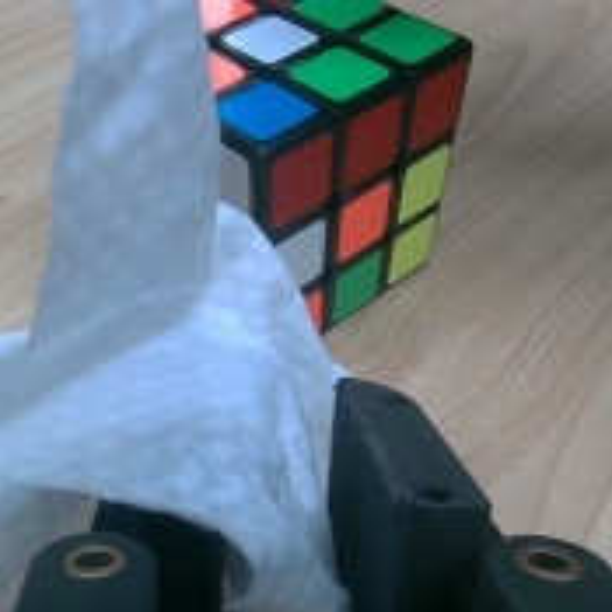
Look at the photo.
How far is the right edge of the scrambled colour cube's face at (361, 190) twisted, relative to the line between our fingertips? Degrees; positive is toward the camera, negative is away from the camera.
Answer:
-38
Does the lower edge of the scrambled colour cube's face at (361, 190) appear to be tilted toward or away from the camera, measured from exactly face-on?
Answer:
away
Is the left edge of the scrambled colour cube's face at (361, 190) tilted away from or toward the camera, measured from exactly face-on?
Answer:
toward
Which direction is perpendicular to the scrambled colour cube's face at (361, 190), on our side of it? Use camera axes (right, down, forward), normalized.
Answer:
[0.69, 0.51, -0.51]
